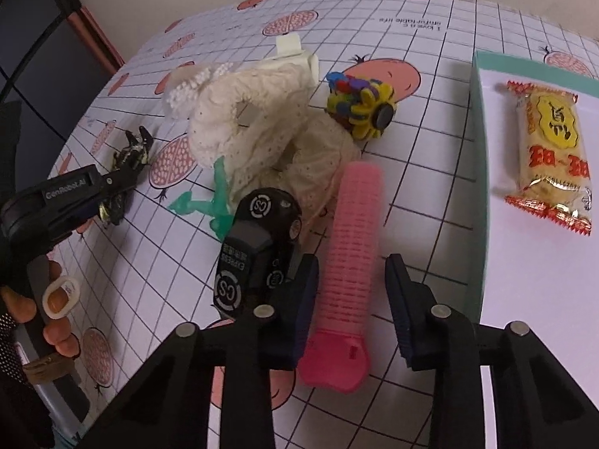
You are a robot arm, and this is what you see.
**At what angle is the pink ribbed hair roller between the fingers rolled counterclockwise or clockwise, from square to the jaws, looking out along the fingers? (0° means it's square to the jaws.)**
CW by 11 degrees

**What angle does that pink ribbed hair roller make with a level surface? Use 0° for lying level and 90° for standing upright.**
2 degrees

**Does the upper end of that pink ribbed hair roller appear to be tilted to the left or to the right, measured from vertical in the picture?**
right

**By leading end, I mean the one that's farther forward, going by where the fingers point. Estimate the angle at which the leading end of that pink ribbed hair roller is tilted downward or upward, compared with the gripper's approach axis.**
up by 52 degrees

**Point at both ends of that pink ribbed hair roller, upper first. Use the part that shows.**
366,161 and 329,391

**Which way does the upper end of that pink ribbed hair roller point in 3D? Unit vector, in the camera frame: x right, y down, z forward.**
(0.21, -0.95, 0.25)

